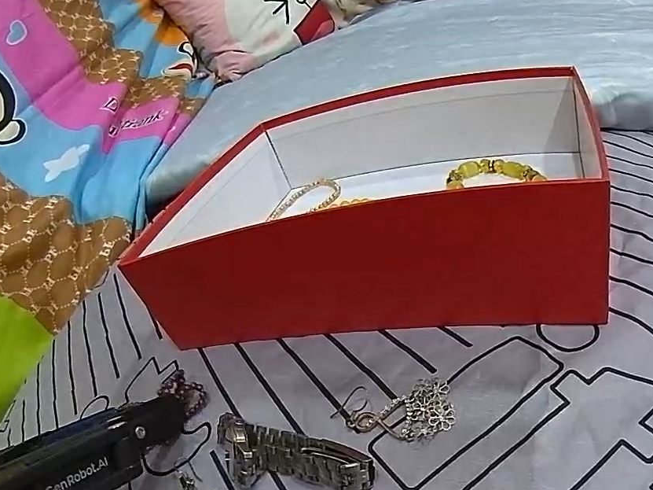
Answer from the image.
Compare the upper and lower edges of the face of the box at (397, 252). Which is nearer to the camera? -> Upper
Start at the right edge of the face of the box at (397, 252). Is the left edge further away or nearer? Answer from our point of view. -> Further away
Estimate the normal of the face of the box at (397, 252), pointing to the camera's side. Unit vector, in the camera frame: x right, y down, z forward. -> x=-0.30, y=0.59, z=-0.75
